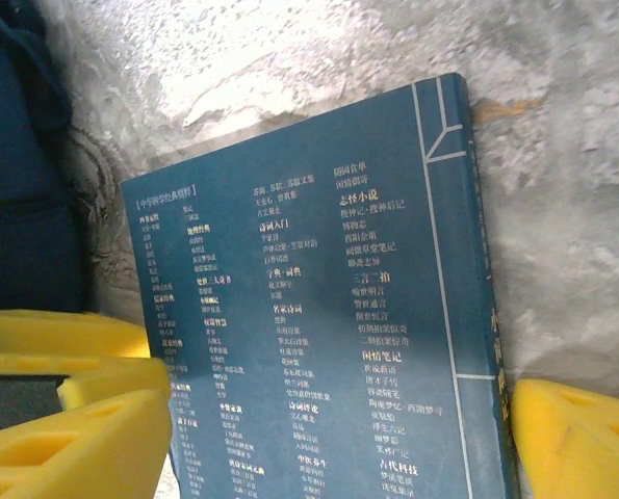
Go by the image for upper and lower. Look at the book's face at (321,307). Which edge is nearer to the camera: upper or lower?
upper

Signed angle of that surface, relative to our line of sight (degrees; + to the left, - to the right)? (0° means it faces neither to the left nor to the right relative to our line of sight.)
34

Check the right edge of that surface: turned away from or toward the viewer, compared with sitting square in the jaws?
toward

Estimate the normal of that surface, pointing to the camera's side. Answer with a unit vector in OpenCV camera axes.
x=-0.56, y=0.11, z=-0.82

